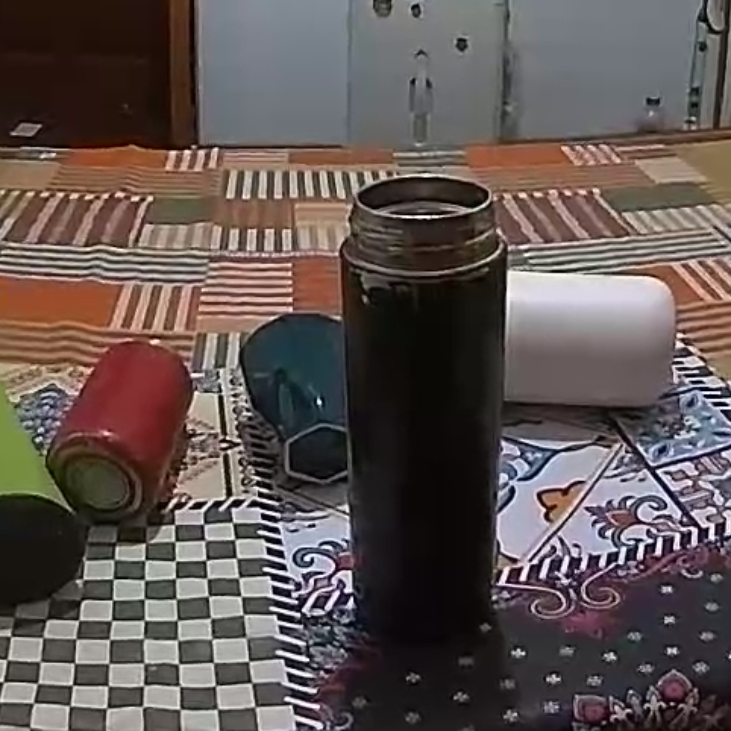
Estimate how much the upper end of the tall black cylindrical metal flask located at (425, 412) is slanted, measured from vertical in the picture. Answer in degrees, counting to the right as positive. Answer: 0
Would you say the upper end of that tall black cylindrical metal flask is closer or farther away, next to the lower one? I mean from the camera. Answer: closer
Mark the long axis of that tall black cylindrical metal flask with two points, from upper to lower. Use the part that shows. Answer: (425, 174) and (422, 645)
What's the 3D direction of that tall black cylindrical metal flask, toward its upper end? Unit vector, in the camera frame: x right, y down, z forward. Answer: (-0.02, -0.88, -0.47)
